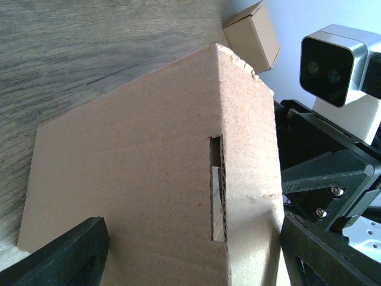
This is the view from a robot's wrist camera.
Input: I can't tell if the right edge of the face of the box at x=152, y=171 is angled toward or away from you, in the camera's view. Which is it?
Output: Toward me
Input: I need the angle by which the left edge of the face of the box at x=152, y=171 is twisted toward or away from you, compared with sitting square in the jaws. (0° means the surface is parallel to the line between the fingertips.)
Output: Away from me by 39 degrees
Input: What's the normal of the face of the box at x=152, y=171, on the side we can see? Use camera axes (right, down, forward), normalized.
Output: (-0.64, -0.15, -0.75)
